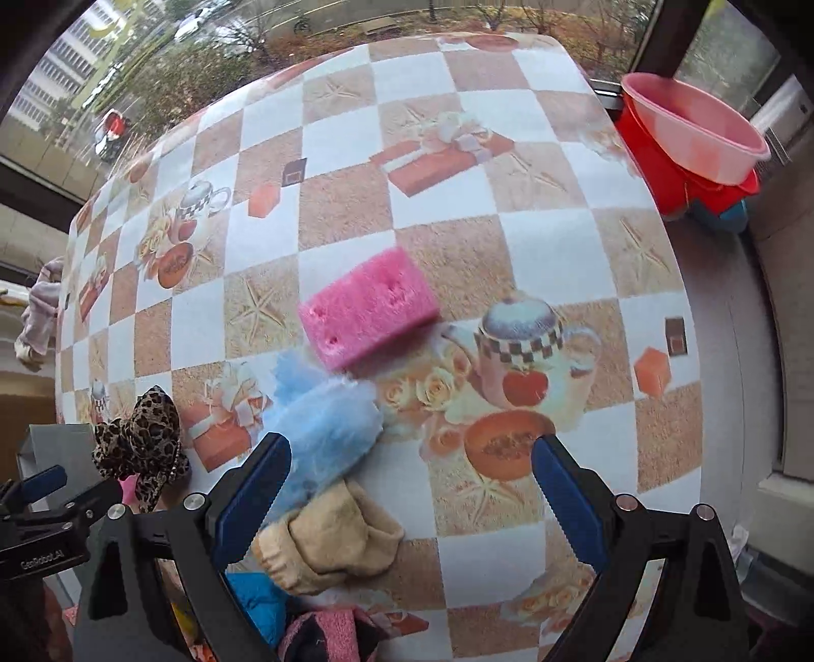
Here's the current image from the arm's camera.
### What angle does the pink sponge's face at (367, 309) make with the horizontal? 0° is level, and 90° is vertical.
4°

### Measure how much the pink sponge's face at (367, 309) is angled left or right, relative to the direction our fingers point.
left by 4°

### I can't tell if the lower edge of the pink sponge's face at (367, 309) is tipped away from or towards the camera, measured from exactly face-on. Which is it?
towards

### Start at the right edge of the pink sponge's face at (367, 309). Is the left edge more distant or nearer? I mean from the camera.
more distant

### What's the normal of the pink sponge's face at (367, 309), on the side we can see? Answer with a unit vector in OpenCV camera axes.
(-0.08, -0.12, -0.99)

